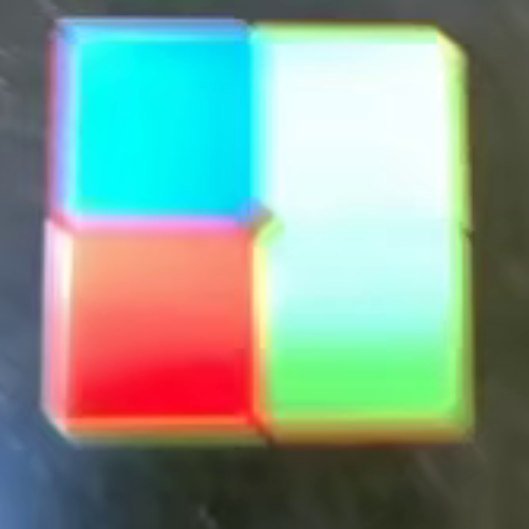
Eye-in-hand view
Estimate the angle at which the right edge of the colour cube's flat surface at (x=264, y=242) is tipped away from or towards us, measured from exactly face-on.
away from us by 4°

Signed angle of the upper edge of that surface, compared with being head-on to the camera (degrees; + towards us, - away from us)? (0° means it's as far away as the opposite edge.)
-6

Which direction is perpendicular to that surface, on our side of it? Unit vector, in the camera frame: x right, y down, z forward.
x=0.06, y=-0.08, z=-0.99

